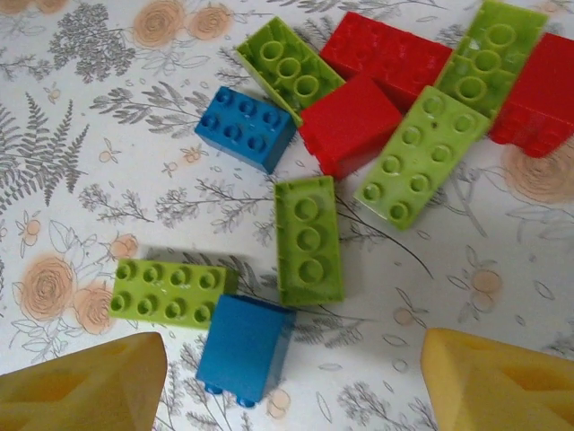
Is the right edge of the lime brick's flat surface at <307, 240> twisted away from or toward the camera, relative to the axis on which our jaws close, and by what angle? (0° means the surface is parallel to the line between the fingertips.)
Toward the camera by 11°.
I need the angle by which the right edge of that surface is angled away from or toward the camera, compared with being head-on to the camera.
Toward the camera by 9°.
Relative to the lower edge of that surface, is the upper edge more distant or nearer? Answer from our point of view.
More distant.
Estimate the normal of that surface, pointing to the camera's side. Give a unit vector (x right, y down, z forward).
[-0.21, -0.23, -0.95]
